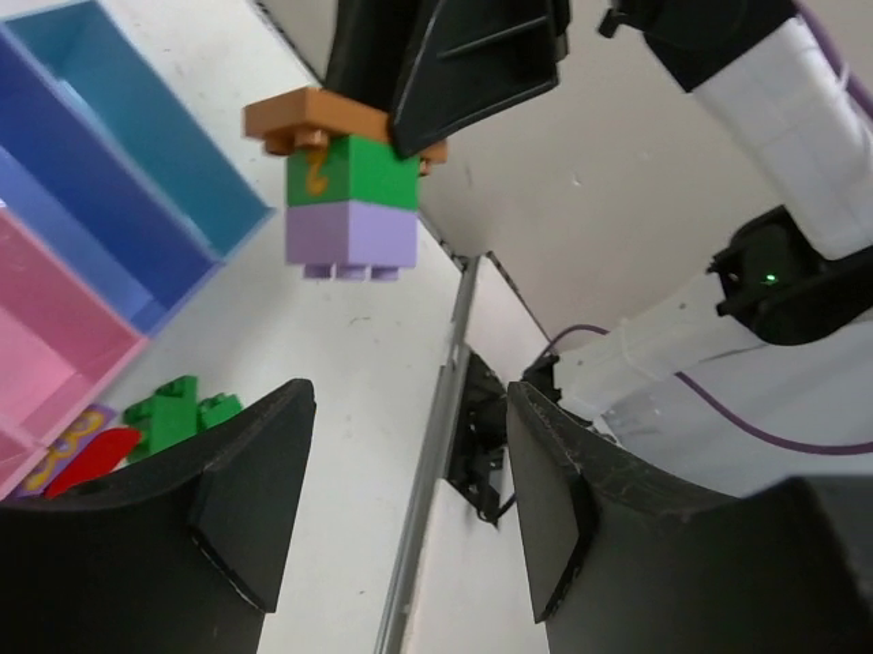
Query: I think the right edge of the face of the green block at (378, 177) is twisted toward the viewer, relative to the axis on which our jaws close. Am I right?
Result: No.
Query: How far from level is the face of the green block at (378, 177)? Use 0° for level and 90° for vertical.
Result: 22°.
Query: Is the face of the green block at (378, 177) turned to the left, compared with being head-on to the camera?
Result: No.
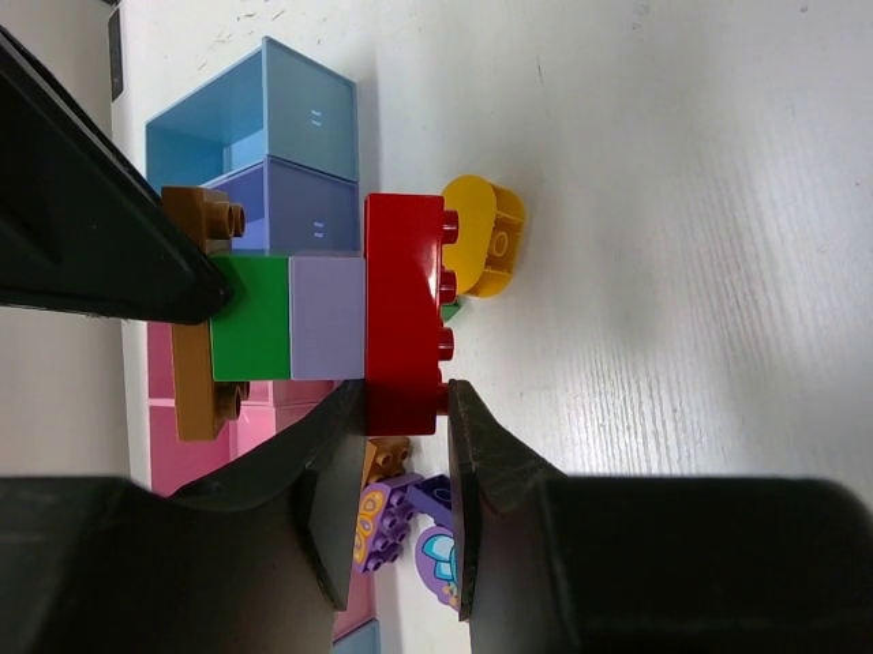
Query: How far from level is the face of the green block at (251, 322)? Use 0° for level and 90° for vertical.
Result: 48°.
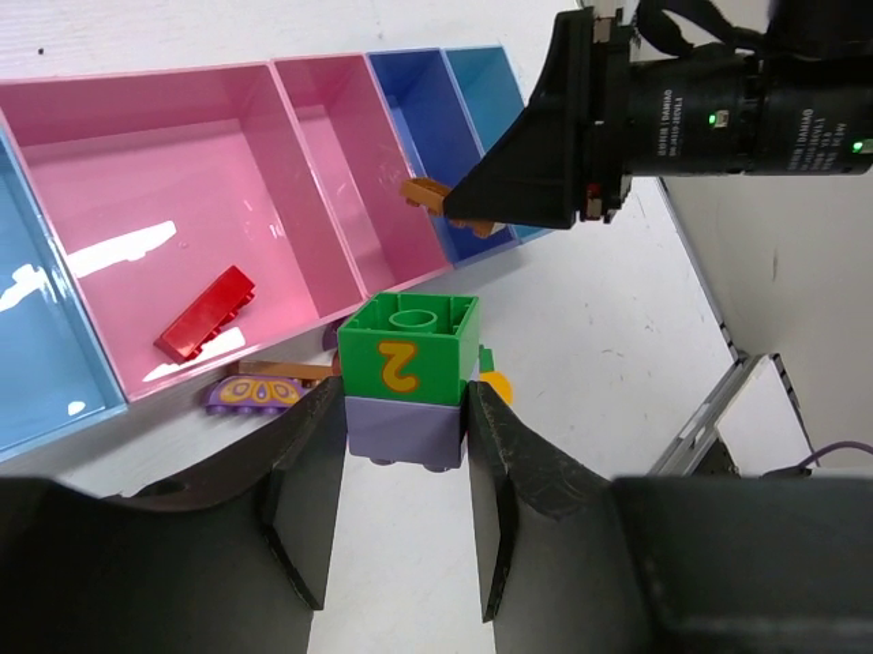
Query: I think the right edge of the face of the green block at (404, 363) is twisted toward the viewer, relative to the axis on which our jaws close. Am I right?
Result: Yes.
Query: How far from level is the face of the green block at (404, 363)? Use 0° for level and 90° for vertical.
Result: 58°.
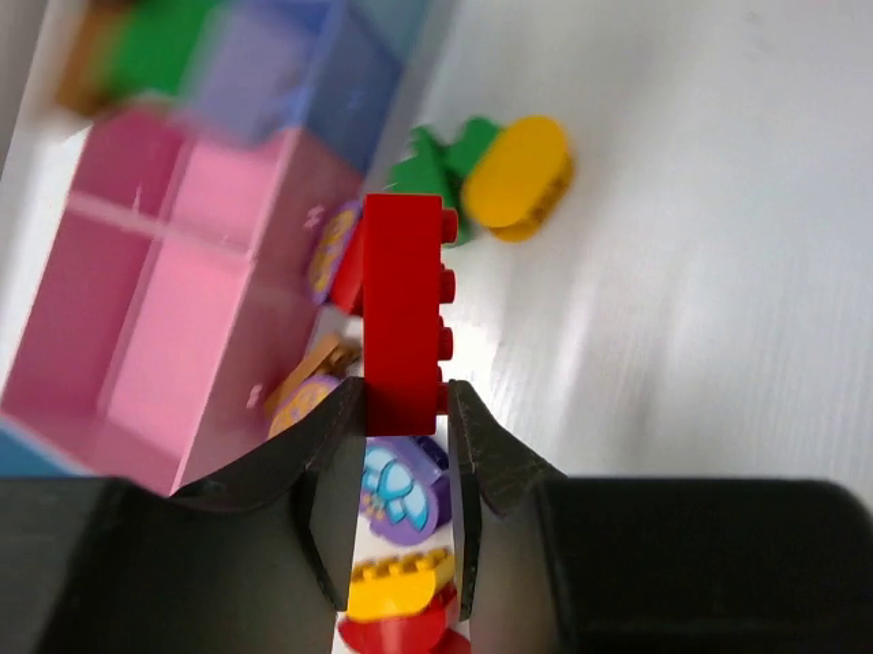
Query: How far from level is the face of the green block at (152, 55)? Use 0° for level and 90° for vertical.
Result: 52°.
